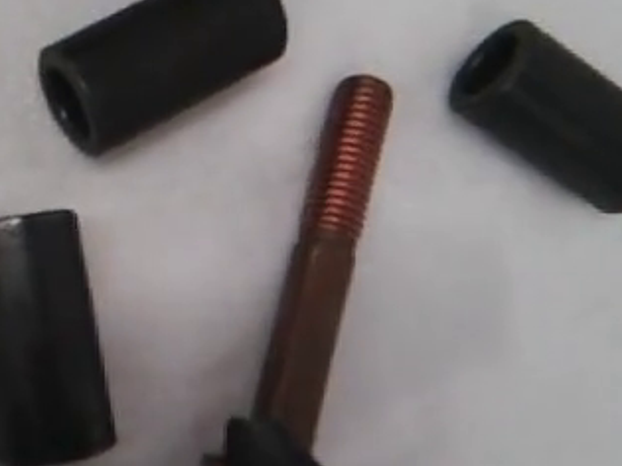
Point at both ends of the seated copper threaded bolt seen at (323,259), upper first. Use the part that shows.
(368,76) and (279,440)
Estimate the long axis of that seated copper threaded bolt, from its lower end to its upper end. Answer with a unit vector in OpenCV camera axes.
(0.23, -0.94, 0.26)
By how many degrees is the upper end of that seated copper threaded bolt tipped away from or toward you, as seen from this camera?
Away by 14 degrees.
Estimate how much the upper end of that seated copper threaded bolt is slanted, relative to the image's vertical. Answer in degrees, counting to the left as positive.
-14
